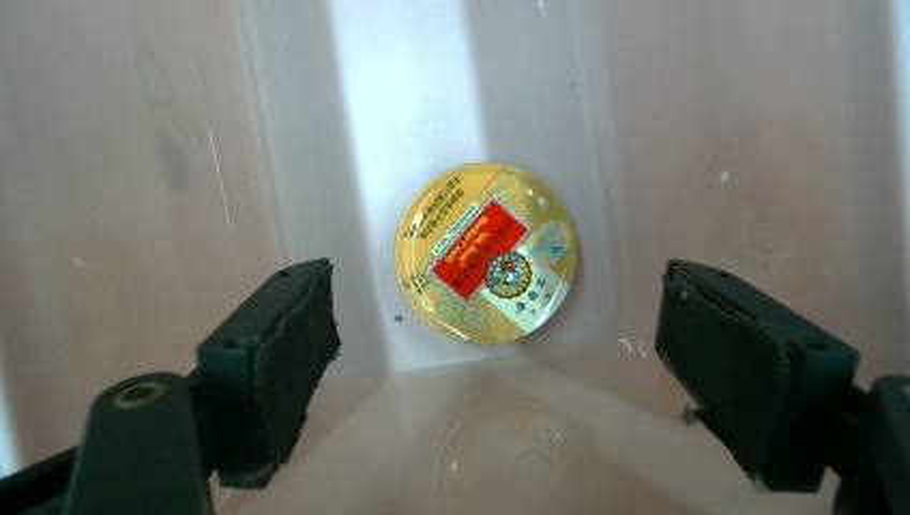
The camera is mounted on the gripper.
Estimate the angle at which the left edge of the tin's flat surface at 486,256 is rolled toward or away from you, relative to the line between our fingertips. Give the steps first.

Normal (right, down, forward): [0.02, 0.06, -1.00]
Line between the fingertips: [1.00, 0.01, 0.01]
Result: 1° toward

